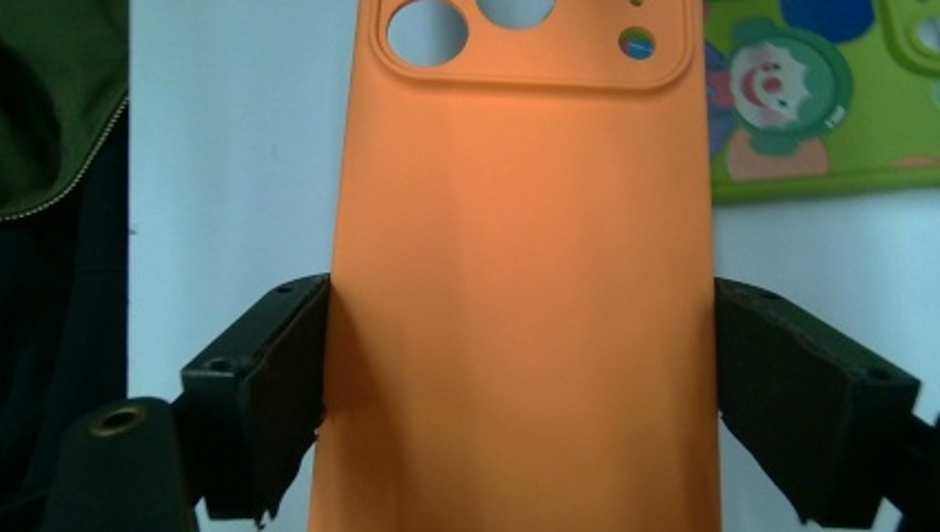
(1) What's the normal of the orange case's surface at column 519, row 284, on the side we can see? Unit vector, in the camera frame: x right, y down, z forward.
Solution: (-0.01, -0.17, -0.99)
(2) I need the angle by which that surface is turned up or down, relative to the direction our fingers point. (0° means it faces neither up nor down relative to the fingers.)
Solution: 28 deg up.
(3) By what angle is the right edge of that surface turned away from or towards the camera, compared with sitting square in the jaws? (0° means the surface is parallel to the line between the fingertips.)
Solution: 1 deg towards the camera.
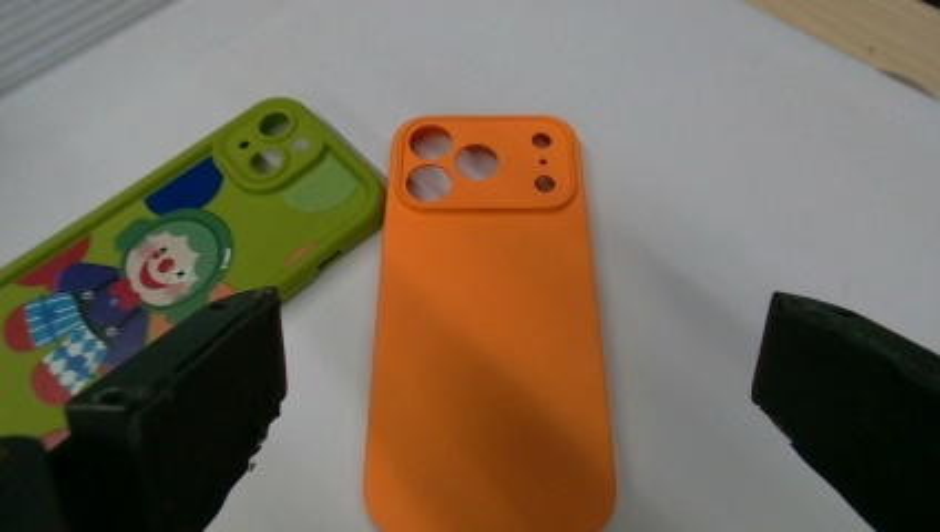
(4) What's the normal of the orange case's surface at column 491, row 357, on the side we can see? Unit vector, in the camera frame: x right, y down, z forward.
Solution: (-0.03, -0.39, -0.92)
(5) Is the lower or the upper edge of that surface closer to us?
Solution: The lower edge.
